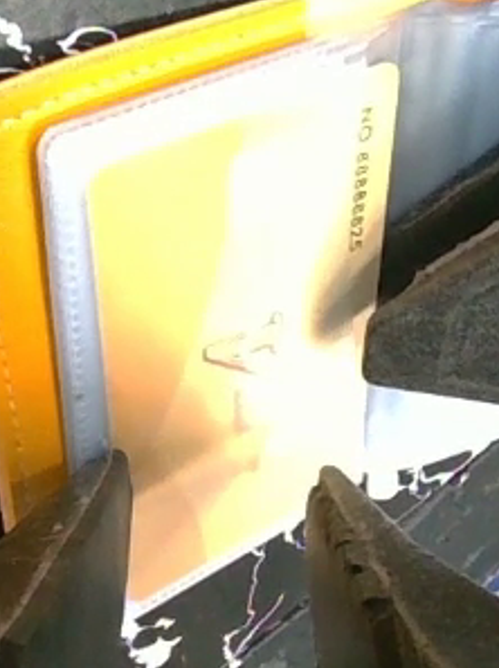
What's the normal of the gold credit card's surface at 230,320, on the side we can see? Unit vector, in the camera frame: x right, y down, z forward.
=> (0.61, 0.47, -0.64)
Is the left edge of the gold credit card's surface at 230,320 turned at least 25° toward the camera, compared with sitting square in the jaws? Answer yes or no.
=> yes
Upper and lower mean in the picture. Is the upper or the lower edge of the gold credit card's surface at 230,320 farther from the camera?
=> lower
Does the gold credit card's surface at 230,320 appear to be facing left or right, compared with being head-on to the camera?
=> right
